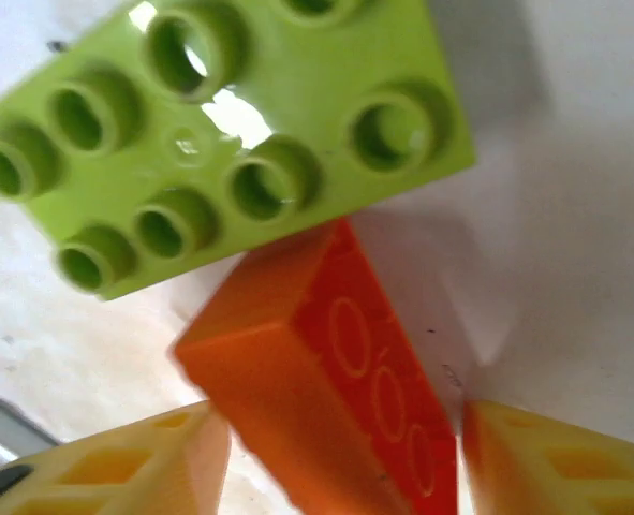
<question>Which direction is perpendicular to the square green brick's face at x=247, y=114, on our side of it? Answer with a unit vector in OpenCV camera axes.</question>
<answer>[-0.24, 0.52, -0.82]</answer>
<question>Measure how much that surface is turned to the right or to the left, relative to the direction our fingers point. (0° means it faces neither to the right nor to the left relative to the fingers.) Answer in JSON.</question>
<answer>{"direction": "left", "degrees": 11}</answer>
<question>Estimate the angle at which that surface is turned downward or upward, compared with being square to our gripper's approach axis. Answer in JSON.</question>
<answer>{"direction": "down", "degrees": 6}</answer>
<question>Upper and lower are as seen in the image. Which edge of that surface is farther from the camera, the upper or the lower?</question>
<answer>the lower edge</answer>
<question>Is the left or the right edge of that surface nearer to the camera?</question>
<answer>the right edge</answer>
